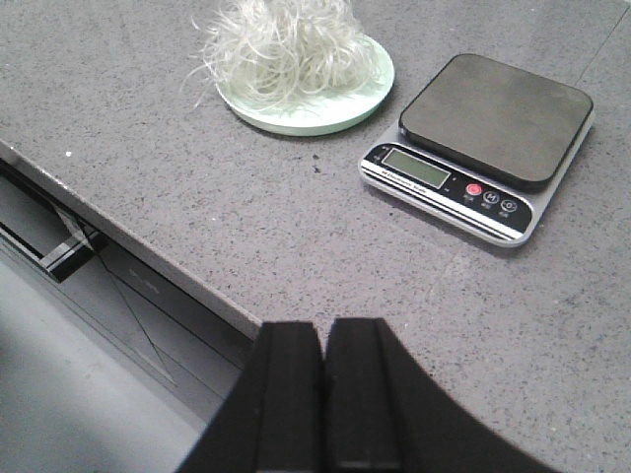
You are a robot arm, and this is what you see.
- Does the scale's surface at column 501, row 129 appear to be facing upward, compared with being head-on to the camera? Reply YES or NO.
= YES
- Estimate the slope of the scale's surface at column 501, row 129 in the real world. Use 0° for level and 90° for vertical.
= 1 degree
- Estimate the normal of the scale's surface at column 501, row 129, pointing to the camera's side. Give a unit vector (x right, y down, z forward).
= (-0.01, -0.60, -0.80)
